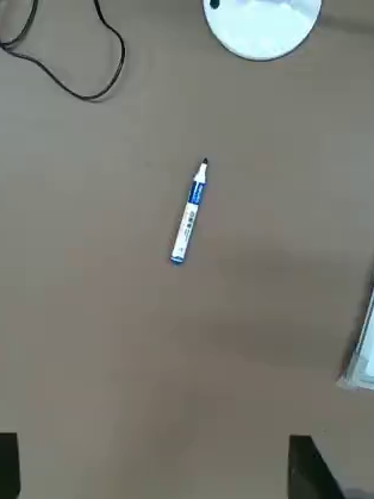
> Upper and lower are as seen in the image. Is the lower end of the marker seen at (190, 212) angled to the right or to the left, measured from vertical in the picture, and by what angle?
to the left by 16°
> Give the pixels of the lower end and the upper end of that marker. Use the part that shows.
(175, 263) and (205, 158)
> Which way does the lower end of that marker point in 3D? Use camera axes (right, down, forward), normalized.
[-0.27, 0.96, 0.07]
